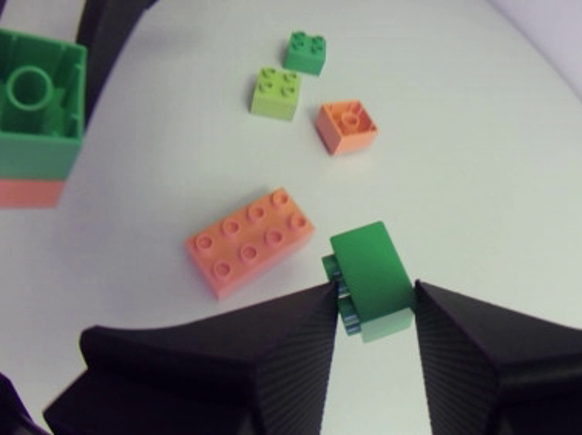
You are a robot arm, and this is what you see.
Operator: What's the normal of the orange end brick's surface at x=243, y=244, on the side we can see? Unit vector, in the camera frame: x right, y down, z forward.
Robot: (0.20, -0.48, -0.86)
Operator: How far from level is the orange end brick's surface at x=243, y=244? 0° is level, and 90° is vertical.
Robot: 1 degree.
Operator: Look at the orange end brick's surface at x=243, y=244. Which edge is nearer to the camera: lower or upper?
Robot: Lower.
